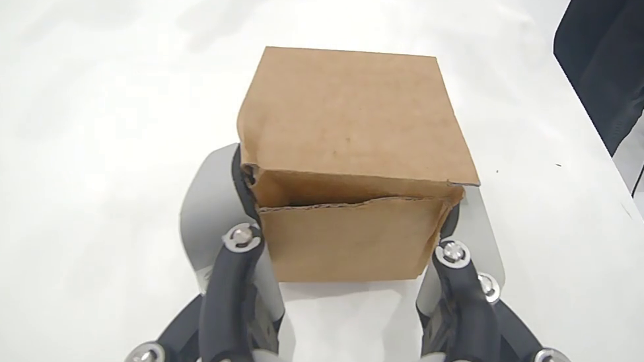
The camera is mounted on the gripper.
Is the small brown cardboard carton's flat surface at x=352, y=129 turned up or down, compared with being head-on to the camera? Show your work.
Normal (right, down, forward): x=-0.01, y=-0.64, z=-0.77
Result: Up
